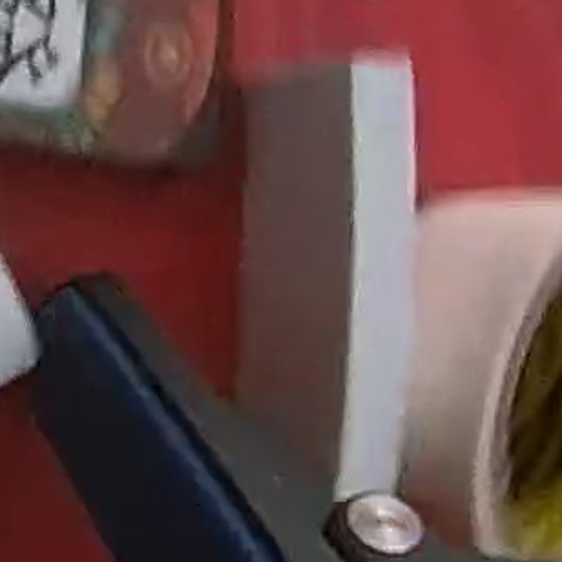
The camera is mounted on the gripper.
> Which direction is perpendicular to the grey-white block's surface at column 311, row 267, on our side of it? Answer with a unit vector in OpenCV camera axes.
[-0.80, 0.09, -0.60]
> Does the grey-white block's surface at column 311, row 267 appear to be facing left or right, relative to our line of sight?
left
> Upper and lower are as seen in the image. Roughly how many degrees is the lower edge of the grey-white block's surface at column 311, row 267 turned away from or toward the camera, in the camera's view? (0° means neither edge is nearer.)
8 degrees away
